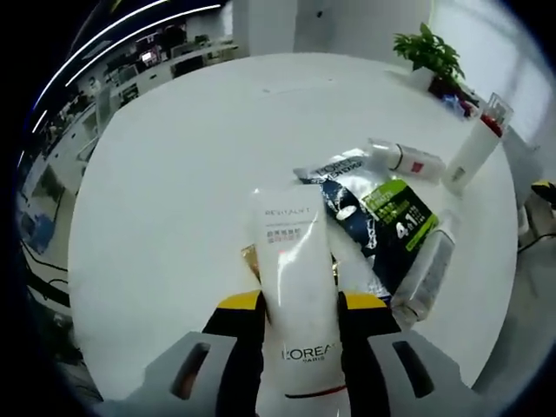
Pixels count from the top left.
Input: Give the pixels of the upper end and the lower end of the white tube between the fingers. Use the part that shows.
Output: (284, 188) and (315, 394)
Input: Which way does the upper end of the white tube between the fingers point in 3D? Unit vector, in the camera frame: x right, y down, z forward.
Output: (-0.13, -0.98, 0.15)
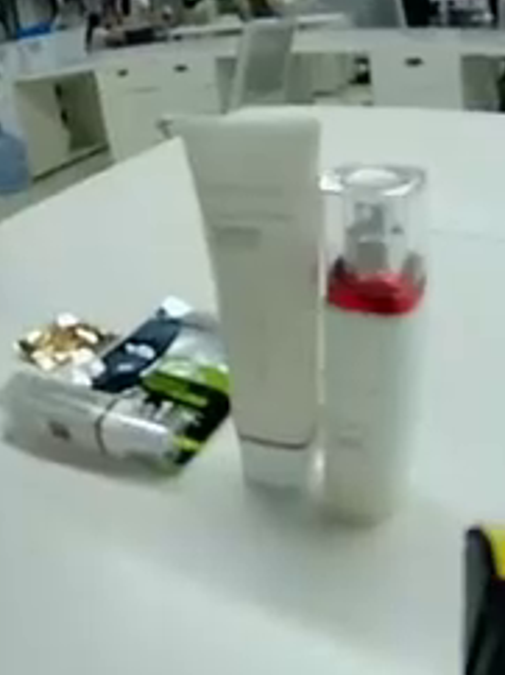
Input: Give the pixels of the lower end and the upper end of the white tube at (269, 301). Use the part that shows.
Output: (275, 490) and (255, 112)
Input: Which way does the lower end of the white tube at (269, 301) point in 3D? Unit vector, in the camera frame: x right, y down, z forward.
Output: (0.06, 0.87, 0.50)
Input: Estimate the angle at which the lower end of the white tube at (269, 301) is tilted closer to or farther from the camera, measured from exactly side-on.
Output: 30° farther from the camera
